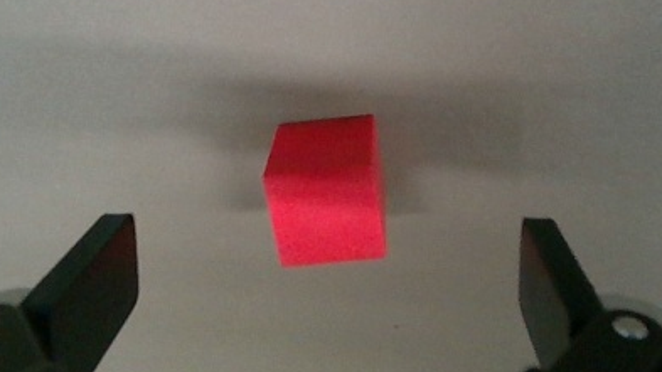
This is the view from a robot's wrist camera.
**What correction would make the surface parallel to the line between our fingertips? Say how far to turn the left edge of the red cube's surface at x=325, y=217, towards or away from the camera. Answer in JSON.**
{"turn": "towards", "degrees": 1}

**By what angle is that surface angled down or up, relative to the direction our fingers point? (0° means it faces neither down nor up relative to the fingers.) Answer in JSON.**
{"direction": "down", "degrees": 12}

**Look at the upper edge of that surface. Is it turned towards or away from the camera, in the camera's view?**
Towards

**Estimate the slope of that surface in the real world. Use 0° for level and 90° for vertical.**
1 degree

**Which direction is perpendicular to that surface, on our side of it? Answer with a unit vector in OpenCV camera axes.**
x=-0.07, y=0.52, z=-0.85

